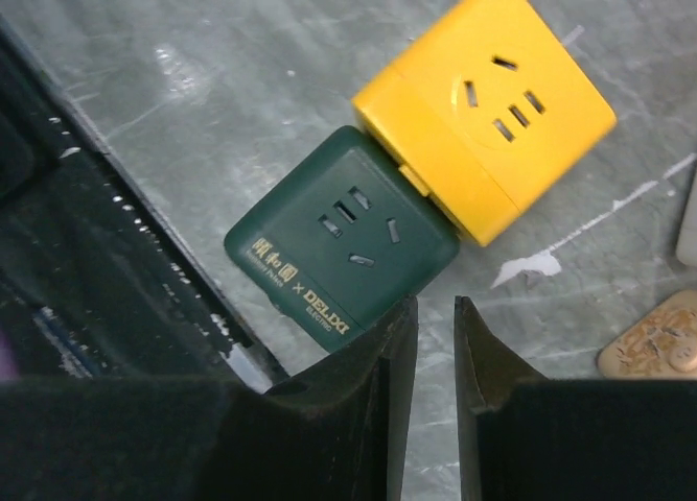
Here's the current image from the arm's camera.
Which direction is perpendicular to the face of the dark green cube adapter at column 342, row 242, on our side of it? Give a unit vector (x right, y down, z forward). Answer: [-0.19, 0.17, -0.97]
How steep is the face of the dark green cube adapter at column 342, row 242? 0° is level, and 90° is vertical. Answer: 2°
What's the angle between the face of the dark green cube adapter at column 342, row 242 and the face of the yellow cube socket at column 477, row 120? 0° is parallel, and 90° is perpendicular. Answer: 7°
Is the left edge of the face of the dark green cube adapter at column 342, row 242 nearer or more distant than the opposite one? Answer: More distant
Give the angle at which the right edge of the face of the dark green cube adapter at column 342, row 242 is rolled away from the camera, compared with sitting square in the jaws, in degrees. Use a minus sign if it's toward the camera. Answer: 2
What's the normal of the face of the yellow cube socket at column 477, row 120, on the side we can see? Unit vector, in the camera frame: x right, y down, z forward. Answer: [-0.14, 0.06, -0.99]
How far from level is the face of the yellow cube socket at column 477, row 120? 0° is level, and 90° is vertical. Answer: 8°
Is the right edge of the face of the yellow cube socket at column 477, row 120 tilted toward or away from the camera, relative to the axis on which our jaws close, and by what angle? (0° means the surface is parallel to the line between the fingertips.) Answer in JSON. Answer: {"direction": "away", "degrees": 5}
